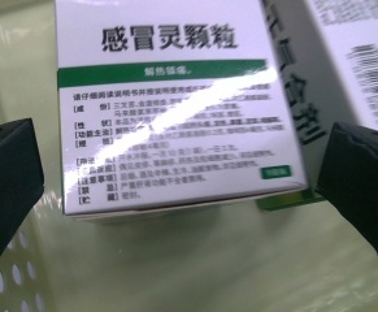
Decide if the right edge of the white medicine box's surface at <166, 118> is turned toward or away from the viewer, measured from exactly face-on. away from the viewer
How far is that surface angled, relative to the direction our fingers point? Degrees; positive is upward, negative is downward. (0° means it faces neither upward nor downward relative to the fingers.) 32
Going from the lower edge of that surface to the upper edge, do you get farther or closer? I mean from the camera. farther
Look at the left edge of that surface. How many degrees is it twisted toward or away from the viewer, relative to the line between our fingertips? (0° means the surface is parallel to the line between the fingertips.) 8 degrees toward the viewer
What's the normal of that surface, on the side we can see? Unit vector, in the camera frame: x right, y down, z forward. x=0.22, y=-0.24, z=-0.94
